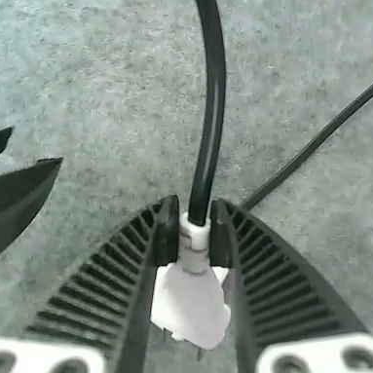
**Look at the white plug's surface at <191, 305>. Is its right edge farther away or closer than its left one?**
Closer.

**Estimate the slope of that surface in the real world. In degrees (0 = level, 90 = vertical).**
46°.

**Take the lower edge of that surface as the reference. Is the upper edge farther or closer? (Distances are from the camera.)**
Closer.

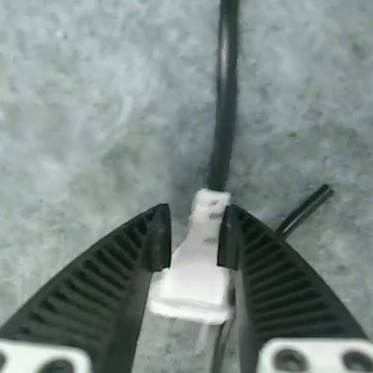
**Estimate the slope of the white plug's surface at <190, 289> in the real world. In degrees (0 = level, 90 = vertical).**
10°.

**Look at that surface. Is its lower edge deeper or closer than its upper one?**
Deeper.

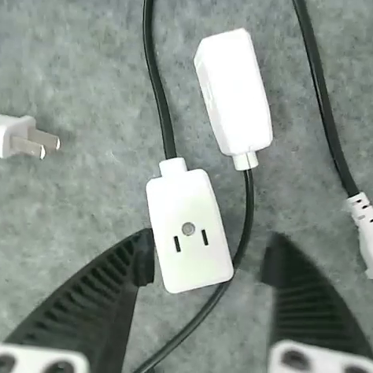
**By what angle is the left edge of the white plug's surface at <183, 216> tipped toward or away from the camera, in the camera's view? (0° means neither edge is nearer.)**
Toward the camera by 1°.

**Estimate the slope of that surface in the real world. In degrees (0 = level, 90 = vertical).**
13°.

